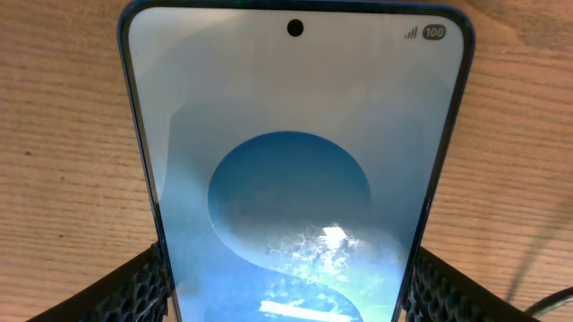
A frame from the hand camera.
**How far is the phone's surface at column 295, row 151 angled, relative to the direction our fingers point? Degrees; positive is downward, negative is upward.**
-2

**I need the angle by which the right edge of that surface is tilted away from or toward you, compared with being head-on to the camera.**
1 degree toward

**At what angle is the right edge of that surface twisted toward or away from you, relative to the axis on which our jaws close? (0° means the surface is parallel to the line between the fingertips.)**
2 degrees toward

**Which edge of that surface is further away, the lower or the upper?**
lower

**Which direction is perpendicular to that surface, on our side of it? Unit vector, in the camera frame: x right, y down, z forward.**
(-0.04, 0.41, -0.91)

